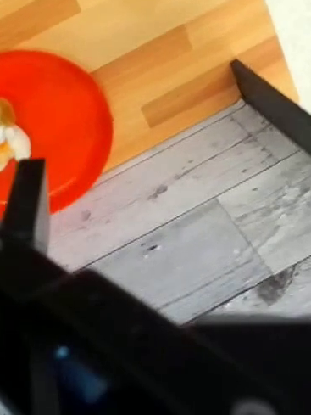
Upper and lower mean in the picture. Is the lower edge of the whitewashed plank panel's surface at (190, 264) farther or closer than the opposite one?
Closer.
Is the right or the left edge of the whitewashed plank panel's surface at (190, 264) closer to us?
Right.
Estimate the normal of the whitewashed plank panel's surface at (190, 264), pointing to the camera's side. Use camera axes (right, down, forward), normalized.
[-0.34, -0.71, -0.61]
